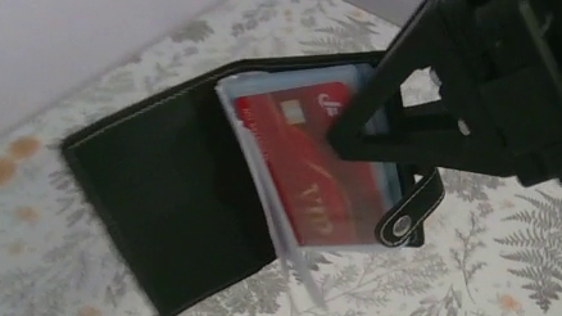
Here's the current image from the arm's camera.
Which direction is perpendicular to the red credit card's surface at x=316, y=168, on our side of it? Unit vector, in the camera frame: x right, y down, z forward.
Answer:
[-0.37, 0.48, -0.79]
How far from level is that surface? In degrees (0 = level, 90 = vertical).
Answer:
78°
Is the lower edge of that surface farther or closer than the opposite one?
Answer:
farther
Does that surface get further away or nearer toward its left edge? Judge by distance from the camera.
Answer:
further away
